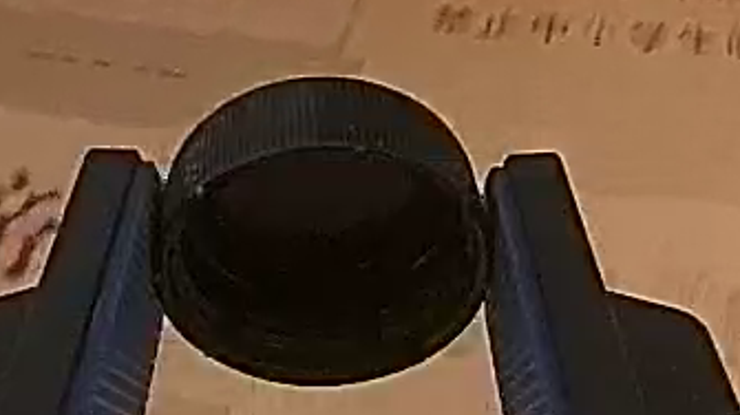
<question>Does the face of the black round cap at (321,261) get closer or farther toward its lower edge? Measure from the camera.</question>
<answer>farther</answer>
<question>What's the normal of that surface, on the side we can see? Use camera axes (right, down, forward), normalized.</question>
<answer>[0.01, 0.64, -0.77]</answer>
